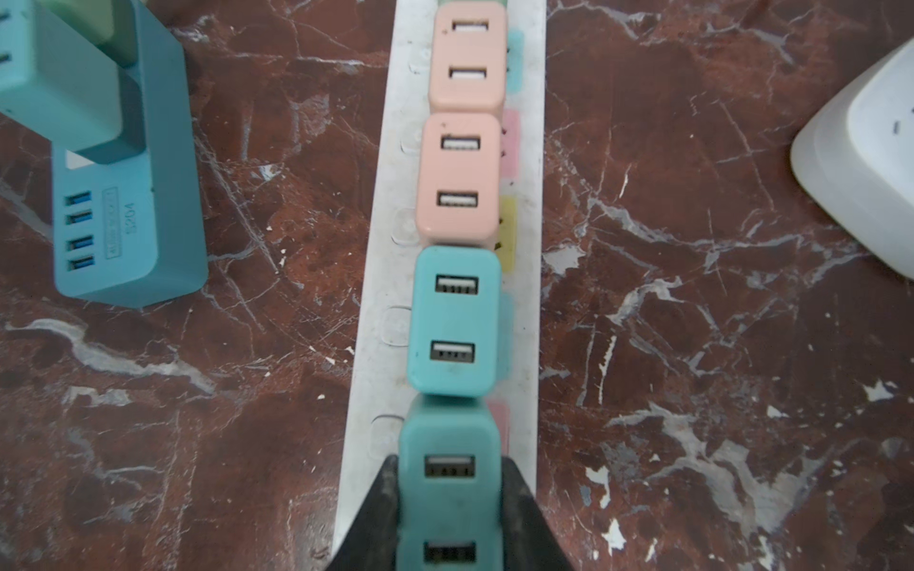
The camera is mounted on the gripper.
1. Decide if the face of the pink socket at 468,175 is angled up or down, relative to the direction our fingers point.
Up.
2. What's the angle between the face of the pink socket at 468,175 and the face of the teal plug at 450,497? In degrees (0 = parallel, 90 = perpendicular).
3°.
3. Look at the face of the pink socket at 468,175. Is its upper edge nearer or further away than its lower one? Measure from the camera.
Further away.
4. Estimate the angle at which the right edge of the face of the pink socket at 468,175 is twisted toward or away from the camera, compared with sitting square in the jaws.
4° toward the camera.
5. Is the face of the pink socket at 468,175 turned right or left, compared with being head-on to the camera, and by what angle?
0°.
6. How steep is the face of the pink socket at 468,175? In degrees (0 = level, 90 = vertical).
2°.
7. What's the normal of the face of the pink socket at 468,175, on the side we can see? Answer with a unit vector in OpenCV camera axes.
(-0.03, -0.22, -0.98)
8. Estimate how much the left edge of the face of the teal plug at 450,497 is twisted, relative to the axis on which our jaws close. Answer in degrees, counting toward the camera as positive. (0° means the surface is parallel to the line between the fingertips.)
-1
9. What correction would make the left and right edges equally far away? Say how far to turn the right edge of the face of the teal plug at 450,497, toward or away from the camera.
0°.
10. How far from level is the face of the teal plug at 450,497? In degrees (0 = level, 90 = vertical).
2°.
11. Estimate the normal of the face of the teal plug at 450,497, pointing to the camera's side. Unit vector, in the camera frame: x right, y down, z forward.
(0.02, -0.22, -0.98)
